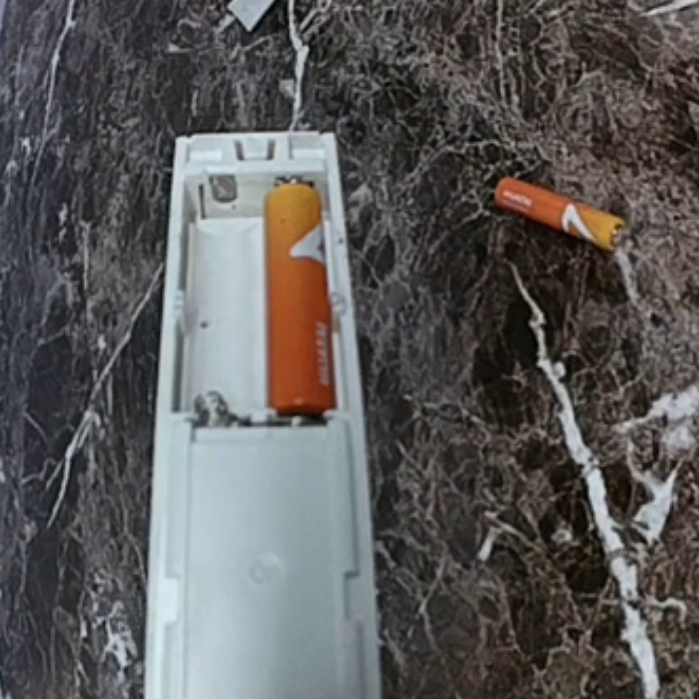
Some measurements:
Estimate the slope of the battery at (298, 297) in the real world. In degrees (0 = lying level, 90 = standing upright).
13°
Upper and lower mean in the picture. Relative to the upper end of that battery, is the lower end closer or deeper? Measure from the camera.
closer
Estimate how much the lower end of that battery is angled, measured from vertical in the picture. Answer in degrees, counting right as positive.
2
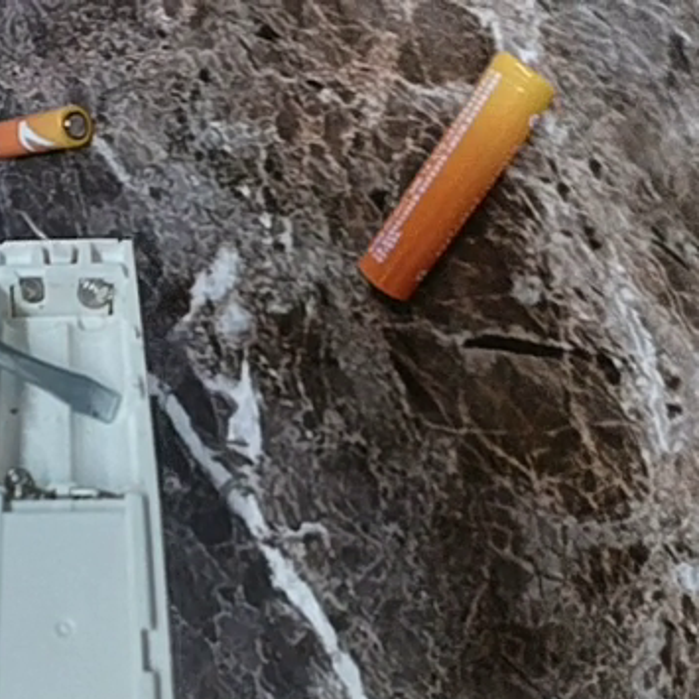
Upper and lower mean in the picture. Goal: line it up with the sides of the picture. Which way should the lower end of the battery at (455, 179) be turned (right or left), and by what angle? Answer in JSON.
{"turn": "right", "degrees": 36}
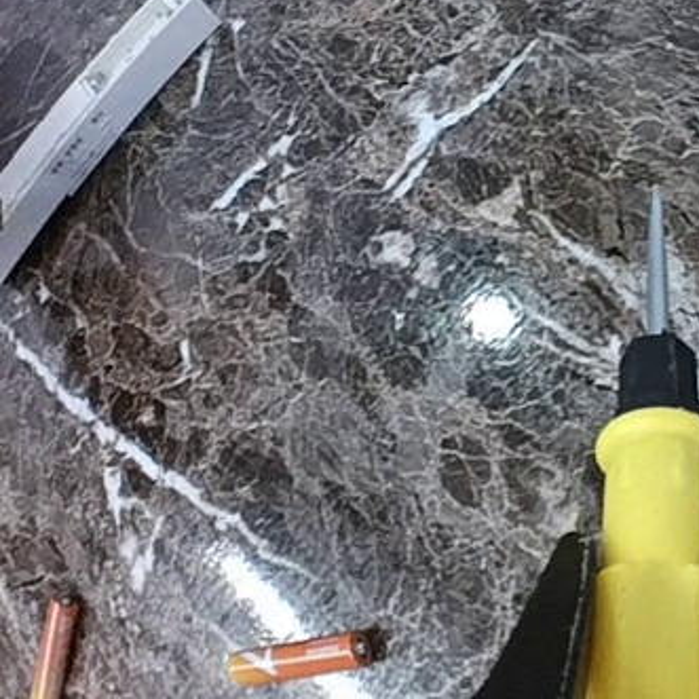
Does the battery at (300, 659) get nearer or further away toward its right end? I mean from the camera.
nearer
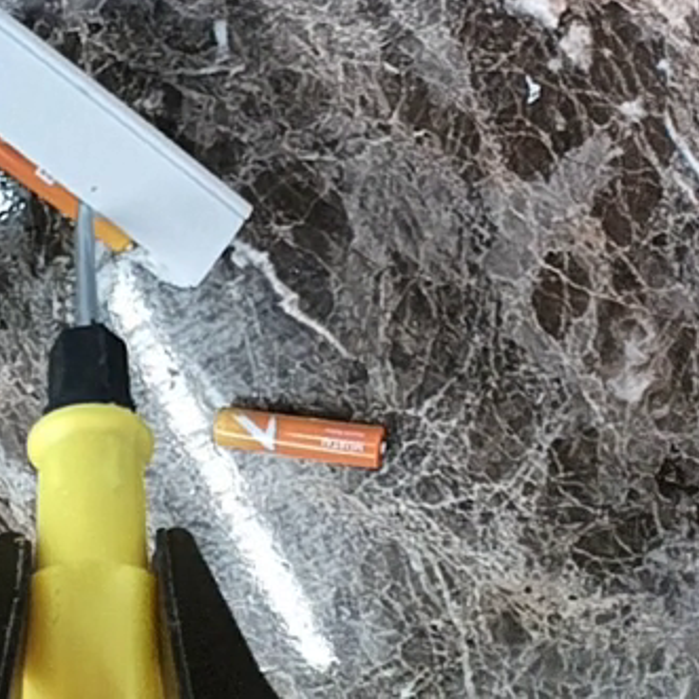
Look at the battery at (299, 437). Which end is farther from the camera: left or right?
left
